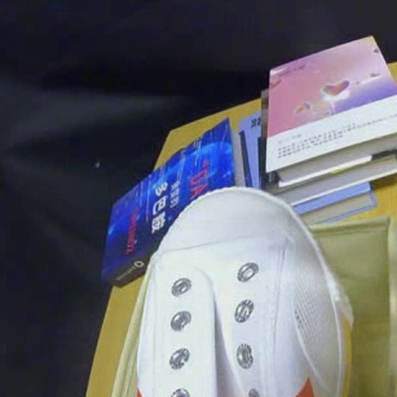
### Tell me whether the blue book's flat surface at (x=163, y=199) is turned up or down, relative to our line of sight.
up

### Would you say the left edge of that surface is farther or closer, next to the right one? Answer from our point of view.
farther

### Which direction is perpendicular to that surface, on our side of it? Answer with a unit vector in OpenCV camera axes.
(-0.75, -0.45, -0.49)

